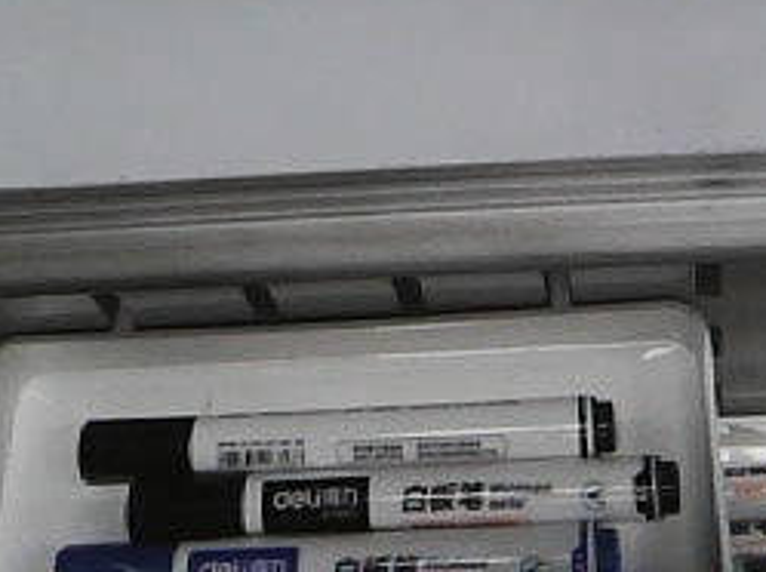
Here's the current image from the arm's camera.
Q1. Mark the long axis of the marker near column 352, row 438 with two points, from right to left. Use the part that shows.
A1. column 614, row 426 and column 79, row 451

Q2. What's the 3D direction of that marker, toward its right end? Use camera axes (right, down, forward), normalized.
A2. [0.98, -0.04, -0.18]

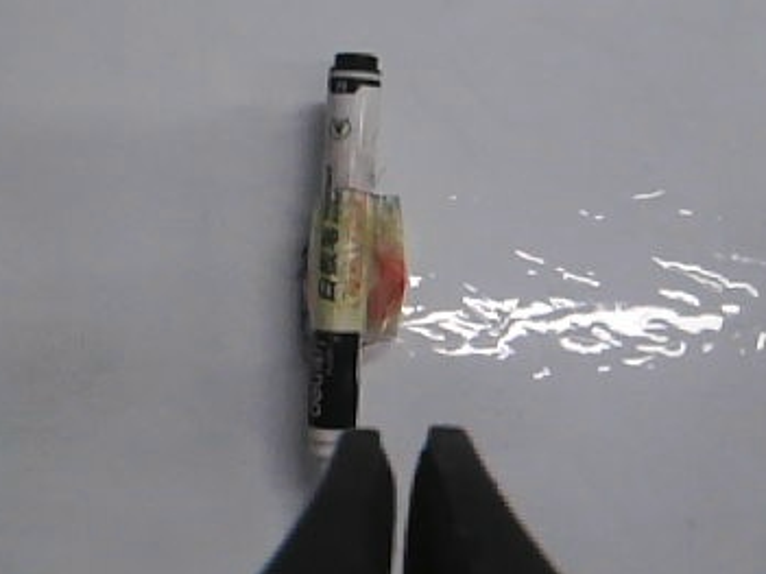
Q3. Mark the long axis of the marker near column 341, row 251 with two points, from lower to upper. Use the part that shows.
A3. column 330, row 455 and column 352, row 52

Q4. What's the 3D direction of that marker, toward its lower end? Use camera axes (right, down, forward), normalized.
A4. [-0.05, 0.99, 0.10]

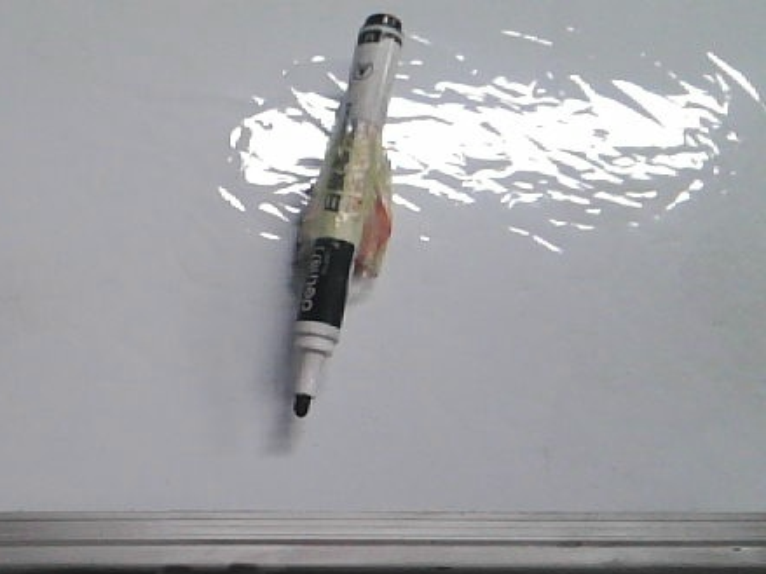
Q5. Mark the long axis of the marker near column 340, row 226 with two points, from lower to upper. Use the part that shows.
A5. column 300, row 416 and column 385, row 14

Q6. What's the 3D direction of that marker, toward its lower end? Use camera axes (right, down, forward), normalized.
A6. [-0.17, 0.93, -0.32]

